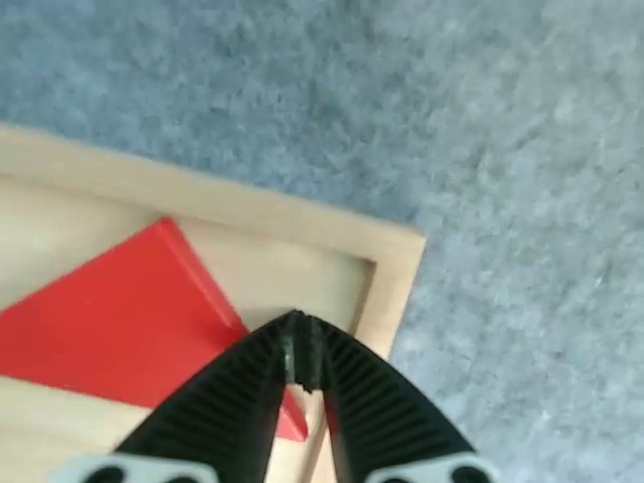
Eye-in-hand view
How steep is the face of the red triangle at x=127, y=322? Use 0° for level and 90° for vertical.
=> 4°
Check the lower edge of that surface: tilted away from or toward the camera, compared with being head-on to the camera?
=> Away
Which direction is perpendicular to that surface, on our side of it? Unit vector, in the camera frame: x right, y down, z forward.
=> (0.04, 0.34, -0.94)
